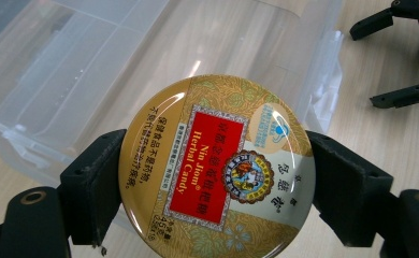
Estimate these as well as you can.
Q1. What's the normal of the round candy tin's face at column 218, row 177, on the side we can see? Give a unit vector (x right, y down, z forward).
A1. (0.05, -0.12, -0.99)

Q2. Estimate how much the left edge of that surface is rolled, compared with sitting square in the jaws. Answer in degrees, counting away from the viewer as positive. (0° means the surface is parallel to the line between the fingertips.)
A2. 1

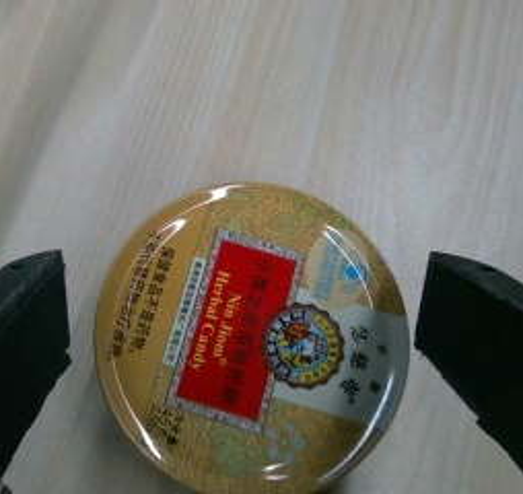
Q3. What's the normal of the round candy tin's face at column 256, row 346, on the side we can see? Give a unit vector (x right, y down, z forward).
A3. (0.15, -0.25, -0.96)

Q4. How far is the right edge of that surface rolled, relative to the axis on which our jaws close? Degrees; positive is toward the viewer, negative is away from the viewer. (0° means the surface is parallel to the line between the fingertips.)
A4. -1

